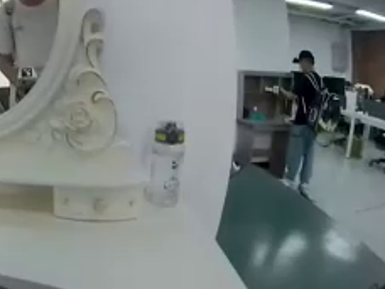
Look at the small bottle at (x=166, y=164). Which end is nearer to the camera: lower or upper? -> Upper
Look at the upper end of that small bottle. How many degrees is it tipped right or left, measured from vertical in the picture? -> 6 degrees right
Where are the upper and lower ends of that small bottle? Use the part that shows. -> (x=169, y=122) and (x=161, y=205)
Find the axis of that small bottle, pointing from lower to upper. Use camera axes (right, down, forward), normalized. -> (0.08, -0.99, -0.12)
